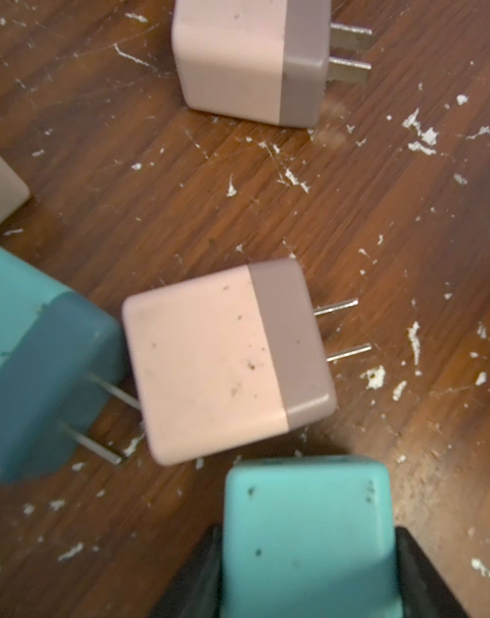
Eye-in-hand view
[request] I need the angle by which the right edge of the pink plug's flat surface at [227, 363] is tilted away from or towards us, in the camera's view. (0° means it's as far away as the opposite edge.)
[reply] 5 degrees towards us.
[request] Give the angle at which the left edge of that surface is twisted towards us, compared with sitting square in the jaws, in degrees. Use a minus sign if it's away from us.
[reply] 8
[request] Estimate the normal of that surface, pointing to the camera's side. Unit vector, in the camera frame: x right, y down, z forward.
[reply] x=-0.03, y=-0.24, z=-0.97
